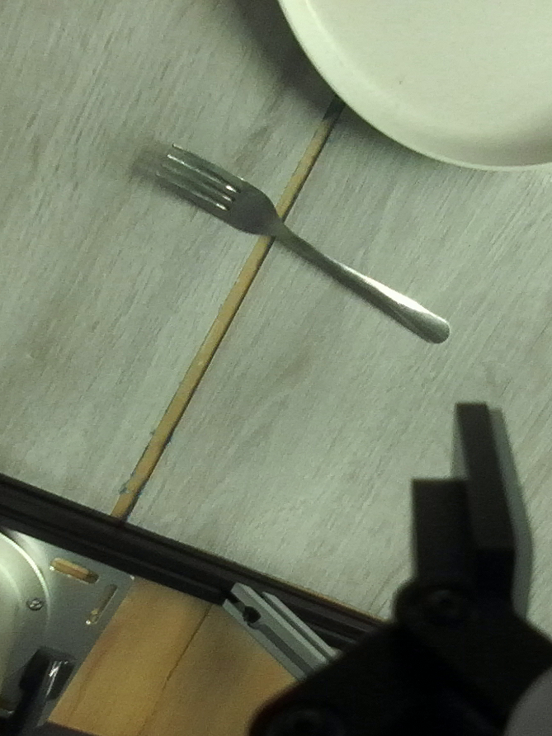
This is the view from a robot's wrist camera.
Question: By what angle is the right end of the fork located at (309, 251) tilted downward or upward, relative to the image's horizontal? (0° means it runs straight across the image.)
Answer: Down by 32°

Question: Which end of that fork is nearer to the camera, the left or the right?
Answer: Left

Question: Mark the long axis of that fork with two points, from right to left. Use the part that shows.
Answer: (447, 338) and (162, 158)

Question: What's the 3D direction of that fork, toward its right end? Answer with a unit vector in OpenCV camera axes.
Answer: x=0.85, y=0.48, z=0.23

